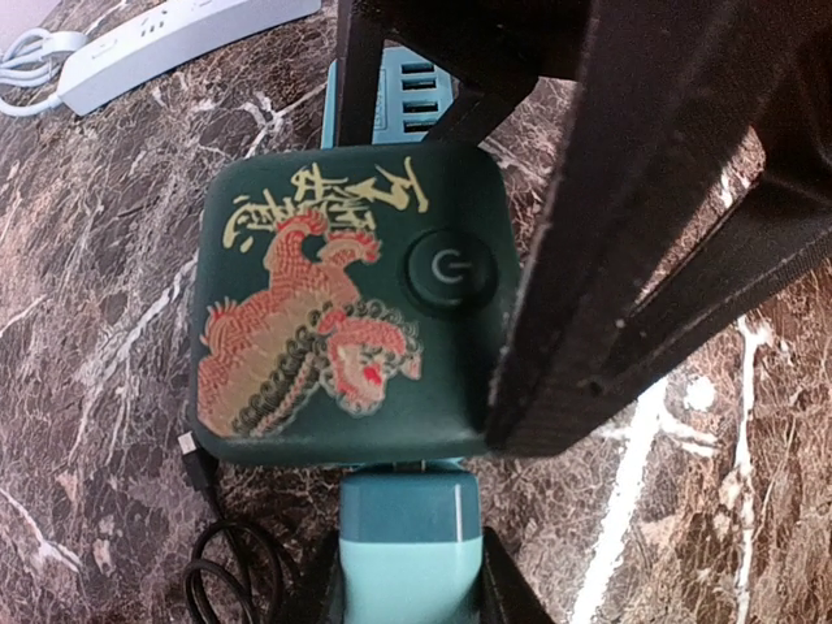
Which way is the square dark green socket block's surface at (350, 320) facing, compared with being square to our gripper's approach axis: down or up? up
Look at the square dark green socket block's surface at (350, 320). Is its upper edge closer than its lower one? no
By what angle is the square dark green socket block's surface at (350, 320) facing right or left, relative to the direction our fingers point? right by 1 deg
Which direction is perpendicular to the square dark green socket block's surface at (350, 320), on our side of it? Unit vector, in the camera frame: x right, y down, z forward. (0.01, -0.28, -0.96)
